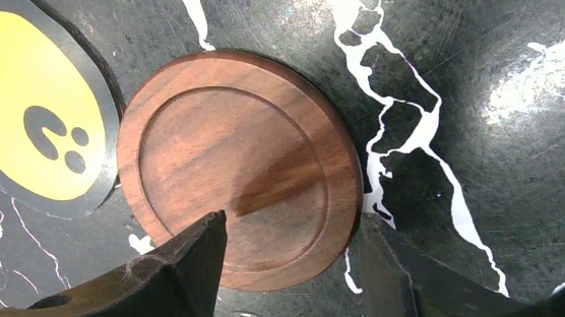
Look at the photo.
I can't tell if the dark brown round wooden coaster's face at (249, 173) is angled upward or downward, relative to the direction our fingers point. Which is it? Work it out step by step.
Normal (right, down, forward): [-0.30, 0.37, -0.88]
Fingers: [0.03, -0.75, 0.66]
Result: Up.

